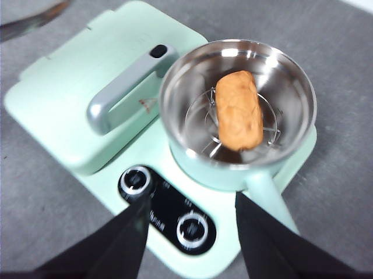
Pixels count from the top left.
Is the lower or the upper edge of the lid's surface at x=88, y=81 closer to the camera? Lower.
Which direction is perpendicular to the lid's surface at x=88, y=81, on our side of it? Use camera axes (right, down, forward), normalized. [-0.07, -0.43, -0.90]
